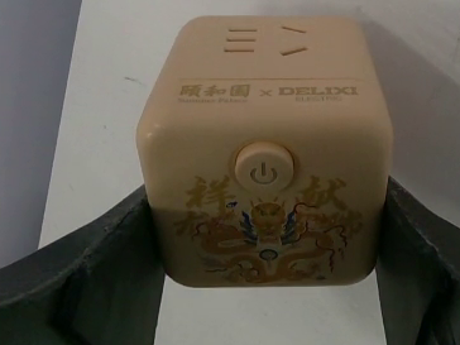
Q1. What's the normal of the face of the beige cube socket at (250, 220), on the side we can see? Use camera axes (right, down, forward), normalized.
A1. [-0.10, 0.58, -0.81]

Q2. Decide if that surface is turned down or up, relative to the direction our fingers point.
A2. up

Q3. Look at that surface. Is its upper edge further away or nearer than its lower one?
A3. nearer

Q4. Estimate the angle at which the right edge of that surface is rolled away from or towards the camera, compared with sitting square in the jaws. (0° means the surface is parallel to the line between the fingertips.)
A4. 0°

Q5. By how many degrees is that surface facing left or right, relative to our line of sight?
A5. left by 5°

